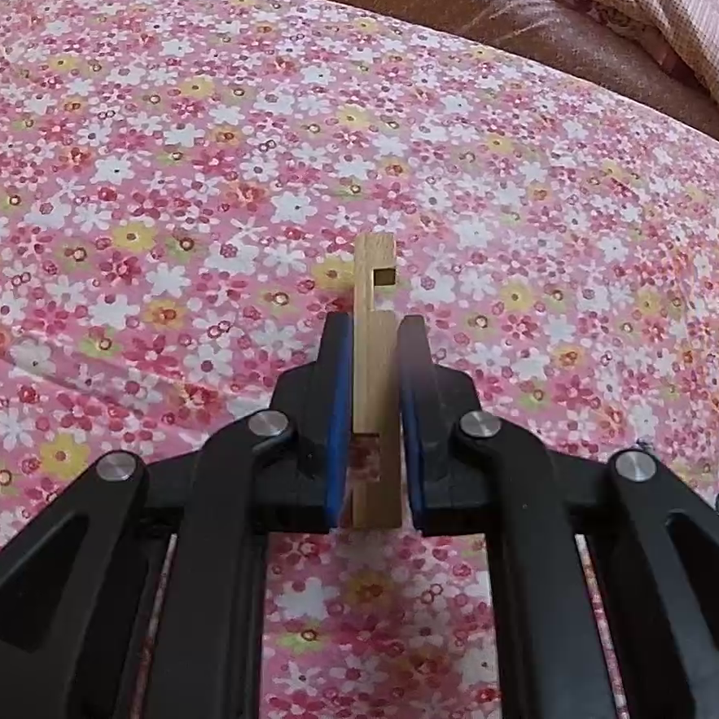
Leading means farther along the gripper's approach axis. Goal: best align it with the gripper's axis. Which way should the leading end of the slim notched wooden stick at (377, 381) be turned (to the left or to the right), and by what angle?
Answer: turn it to the right by 4 degrees
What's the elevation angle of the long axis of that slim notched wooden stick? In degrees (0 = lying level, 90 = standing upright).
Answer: 2 degrees
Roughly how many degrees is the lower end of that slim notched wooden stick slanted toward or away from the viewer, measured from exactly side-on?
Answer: toward the viewer by 22 degrees
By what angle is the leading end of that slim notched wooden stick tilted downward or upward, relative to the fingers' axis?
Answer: upward by 34 degrees
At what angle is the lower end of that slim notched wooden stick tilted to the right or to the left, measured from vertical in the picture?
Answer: to the right by 4 degrees
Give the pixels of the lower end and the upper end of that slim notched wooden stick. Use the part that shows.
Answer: (388, 528) and (367, 233)
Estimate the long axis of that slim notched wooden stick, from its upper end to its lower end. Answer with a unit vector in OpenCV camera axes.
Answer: [0.05, 0.92, -0.39]
